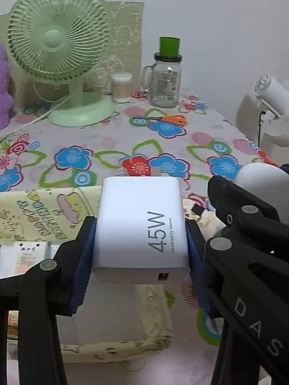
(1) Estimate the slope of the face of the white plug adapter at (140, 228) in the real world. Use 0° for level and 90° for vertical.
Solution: 6 deg
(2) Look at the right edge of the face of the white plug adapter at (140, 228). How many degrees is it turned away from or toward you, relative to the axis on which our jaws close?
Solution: 2 deg toward me
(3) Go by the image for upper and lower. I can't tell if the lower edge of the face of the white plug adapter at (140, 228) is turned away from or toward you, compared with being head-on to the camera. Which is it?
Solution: toward me
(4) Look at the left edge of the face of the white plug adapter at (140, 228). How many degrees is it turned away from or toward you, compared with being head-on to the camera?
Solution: 1 deg away from me
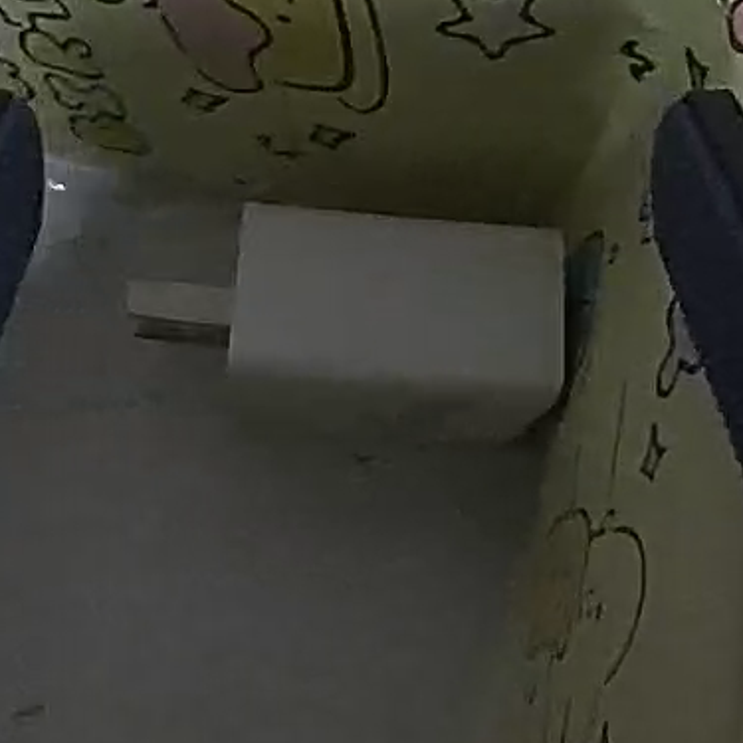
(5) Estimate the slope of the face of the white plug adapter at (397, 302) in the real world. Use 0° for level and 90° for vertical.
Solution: 8 deg
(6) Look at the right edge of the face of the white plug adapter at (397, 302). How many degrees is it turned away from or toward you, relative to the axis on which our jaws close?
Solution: 2 deg away from me
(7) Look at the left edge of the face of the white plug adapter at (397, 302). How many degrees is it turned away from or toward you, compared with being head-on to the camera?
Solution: 5 deg toward me
